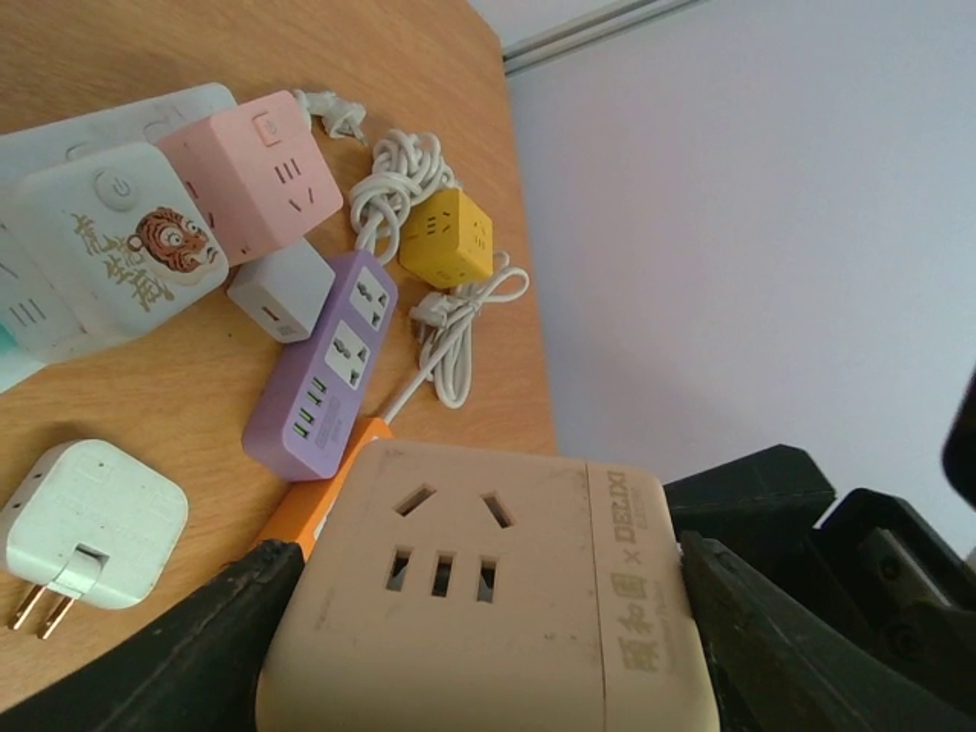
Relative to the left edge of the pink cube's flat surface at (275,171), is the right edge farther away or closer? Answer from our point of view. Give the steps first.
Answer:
Normal (right, down, forward): (0.89, -0.10, -0.44)
Result: Farther away.
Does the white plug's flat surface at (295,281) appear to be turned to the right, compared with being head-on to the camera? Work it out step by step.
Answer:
Normal (right, down, forward): (0.88, -0.15, -0.46)
Result: Yes.
